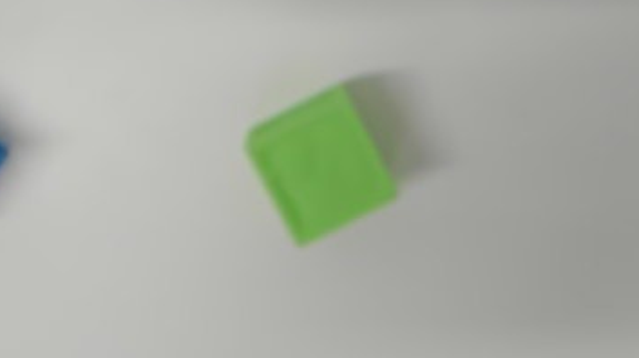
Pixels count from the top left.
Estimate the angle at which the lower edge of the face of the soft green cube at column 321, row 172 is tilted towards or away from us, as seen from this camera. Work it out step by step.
Normal (right, down, forward): x=0.01, y=0.14, z=-0.99
Result: 8° away.
